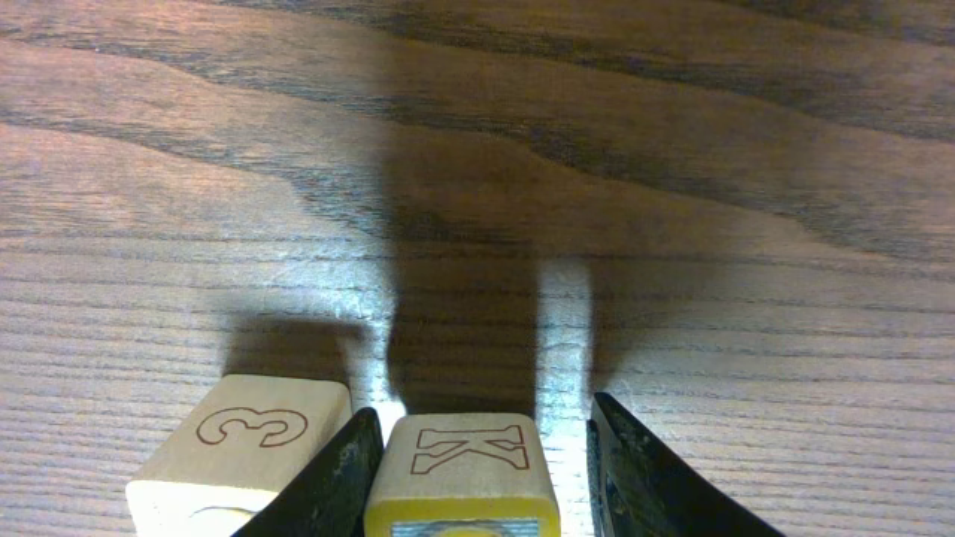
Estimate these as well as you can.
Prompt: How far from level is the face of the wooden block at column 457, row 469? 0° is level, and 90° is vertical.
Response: 85°

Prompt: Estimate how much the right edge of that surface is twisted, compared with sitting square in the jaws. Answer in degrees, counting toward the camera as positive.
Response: 2

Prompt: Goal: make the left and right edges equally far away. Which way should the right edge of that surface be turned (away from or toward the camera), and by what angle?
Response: turn it away from the camera by 4°

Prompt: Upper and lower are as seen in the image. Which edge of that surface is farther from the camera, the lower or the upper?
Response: upper

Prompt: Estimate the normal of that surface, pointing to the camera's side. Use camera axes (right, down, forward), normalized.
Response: [-0.03, -0.96, -0.28]

